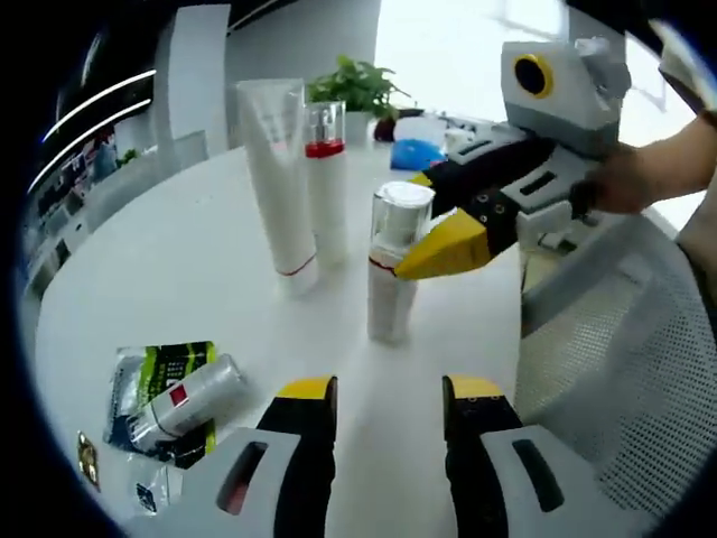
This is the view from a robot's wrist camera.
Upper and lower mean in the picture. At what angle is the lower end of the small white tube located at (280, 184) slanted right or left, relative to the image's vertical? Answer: Right by 10 deg
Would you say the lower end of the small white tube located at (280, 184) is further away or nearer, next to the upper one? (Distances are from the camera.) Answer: Further away
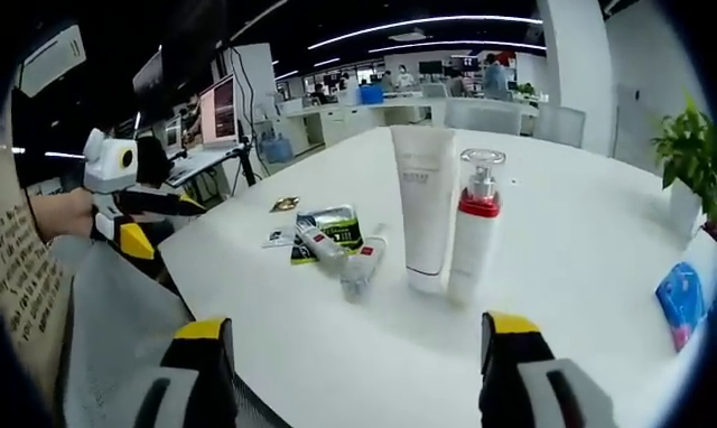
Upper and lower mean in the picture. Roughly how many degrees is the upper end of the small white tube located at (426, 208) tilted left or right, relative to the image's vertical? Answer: Right by 1 deg
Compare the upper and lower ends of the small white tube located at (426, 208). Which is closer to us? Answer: The upper end
